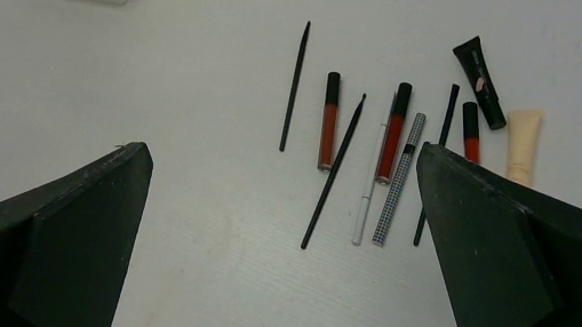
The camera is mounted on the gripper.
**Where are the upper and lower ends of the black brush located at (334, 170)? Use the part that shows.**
(365, 94) and (302, 249)

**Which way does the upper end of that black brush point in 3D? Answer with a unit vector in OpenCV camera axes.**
x=0.40, y=-0.86, z=0.31

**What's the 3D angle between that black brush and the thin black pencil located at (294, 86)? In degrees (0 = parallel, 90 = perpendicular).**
14 deg

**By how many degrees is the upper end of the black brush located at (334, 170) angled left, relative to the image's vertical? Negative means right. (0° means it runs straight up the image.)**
-22

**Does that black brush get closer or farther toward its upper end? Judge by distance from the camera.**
farther

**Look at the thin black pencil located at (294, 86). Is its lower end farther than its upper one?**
nope

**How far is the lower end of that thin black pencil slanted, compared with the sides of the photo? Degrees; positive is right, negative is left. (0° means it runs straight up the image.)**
-12

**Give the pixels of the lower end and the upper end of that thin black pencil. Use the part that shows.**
(281, 151) and (308, 20)

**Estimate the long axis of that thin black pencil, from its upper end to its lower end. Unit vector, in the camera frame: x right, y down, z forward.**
x=-0.18, y=0.91, z=-0.37

